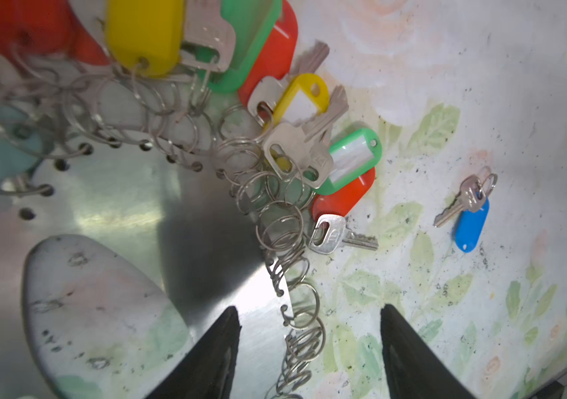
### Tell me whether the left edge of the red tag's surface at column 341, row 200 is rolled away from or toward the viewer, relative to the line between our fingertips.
toward the viewer

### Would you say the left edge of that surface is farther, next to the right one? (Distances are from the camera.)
no

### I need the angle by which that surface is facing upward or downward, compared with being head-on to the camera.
downward by 20 deg

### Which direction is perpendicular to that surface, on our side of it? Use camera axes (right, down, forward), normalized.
(0.26, 0.29, -0.92)

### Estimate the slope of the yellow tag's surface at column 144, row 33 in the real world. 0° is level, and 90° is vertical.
2 deg

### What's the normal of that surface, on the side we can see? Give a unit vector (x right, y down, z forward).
(0.28, 0.18, -0.94)

